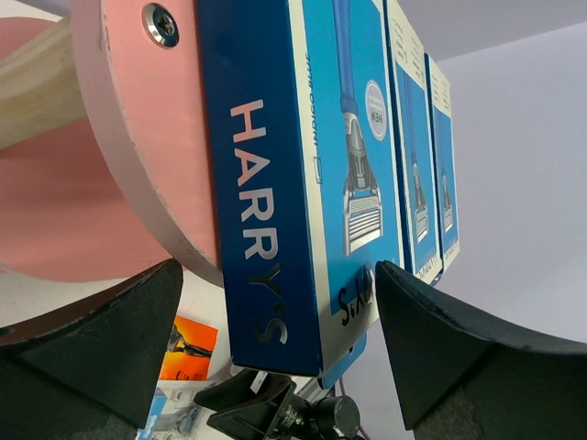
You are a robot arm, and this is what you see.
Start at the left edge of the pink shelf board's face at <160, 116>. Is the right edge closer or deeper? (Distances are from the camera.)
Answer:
deeper
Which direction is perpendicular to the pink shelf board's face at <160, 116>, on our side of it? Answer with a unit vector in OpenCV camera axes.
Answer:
(0.83, -0.05, -0.56)
